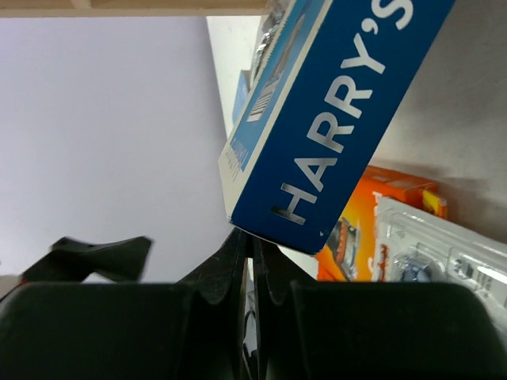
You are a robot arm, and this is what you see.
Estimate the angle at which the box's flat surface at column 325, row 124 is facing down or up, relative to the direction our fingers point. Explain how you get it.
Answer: Normal (right, down, forward): [0.02, 0.24, -0.97]
Fingers: [0.00, -0.77, 0.64]
Result: 36° up.
